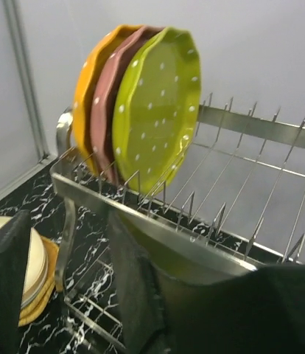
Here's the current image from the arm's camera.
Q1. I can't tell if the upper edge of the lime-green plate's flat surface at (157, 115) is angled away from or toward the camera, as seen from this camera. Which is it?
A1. Toward

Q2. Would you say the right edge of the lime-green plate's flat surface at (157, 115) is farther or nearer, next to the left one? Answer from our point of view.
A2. Farther

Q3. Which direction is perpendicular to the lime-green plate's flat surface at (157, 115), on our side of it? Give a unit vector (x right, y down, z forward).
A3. [0.88, 0.26, -0.40]

